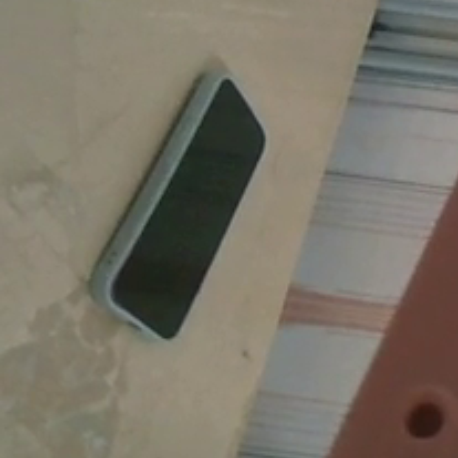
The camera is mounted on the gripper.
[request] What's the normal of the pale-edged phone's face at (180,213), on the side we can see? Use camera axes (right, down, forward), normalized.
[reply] [0.85, 0.14, -0.50]
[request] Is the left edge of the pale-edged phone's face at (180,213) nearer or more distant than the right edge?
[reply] Nearer.
